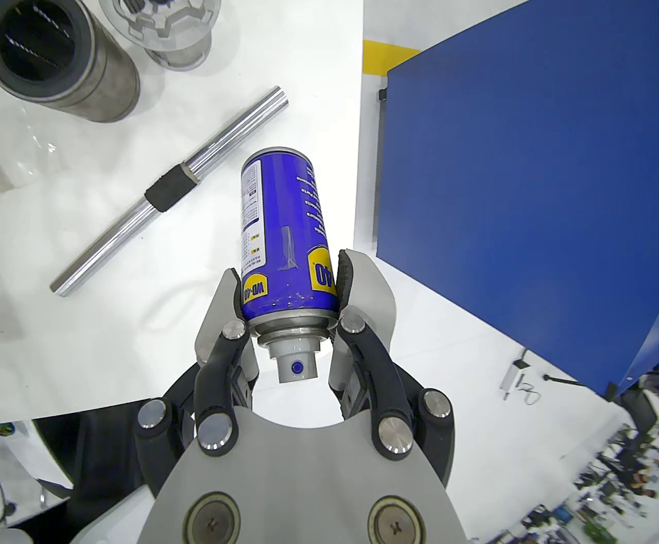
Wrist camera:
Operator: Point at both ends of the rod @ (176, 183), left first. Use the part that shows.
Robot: (56, 294) and (284, 93)
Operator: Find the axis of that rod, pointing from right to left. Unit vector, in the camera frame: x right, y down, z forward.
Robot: x=-0.77, y=0.64, z=0.01
